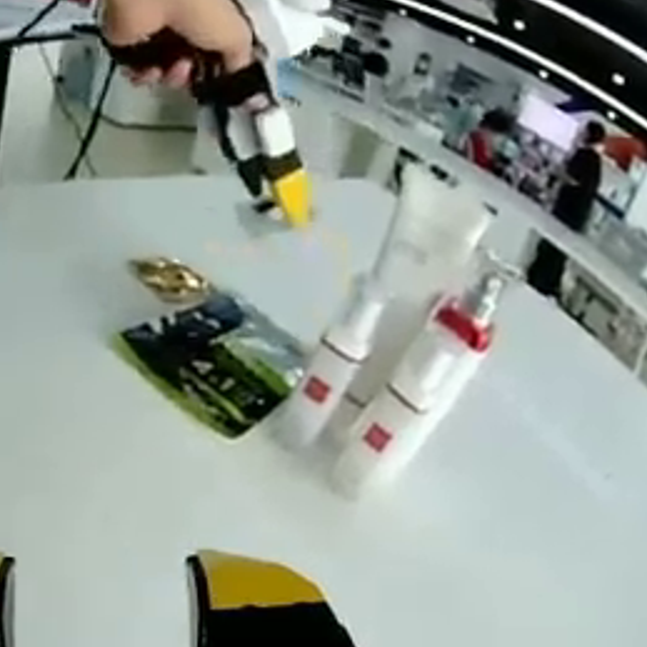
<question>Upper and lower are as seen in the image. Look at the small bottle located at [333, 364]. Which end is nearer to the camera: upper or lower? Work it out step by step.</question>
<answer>Ends: upper [376, 281]; lower [286, 445]
Axis, lower to upper (right, down, forward): x=0.43, y=-0.83, z=-0.35
Result: Upper.</answer>
